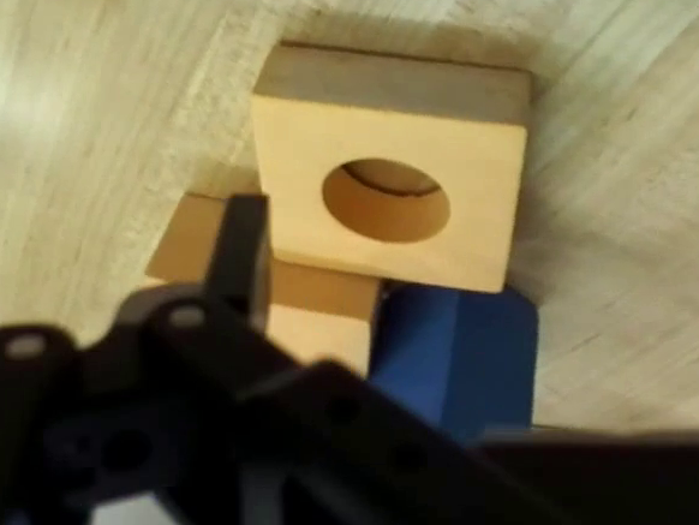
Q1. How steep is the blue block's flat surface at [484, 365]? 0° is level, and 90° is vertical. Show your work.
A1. Normal (right, down, forward): (0.60, -0.39, -0.70)
Up: (-0.23, 0.76, -0.60)
Result: 89 deg

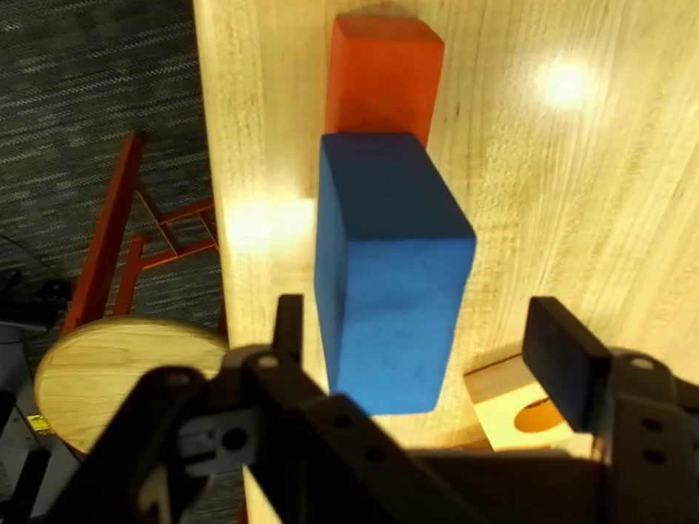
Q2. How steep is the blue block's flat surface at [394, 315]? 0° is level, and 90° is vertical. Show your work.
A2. Normal (right, down, forward): (0.12, 0.58, -0.81)
Up: (0.10, 0.60, -0.79)
Result: 2 deg

